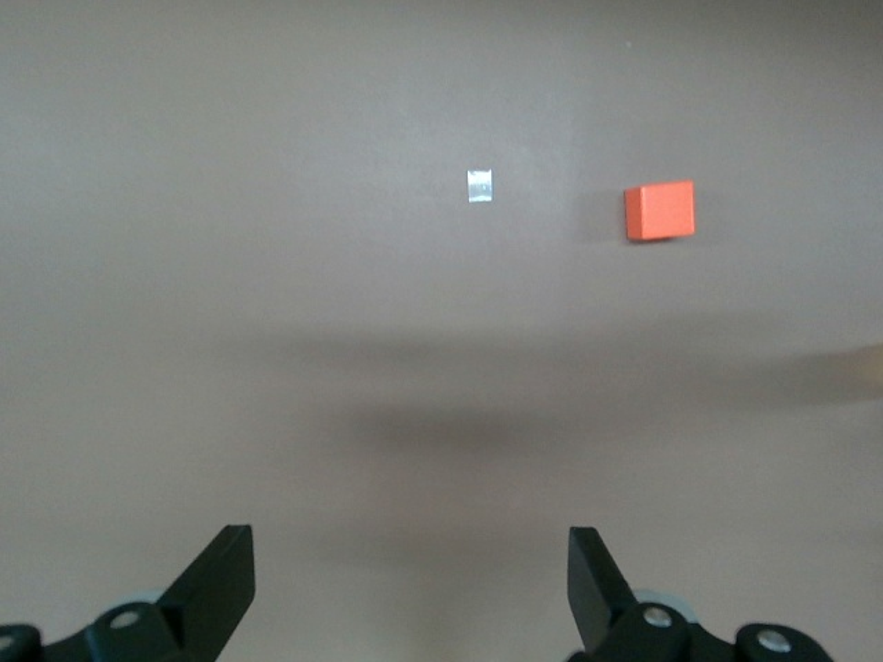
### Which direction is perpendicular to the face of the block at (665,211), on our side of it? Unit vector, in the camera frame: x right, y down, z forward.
[-0.04, 0.19, -0.98]

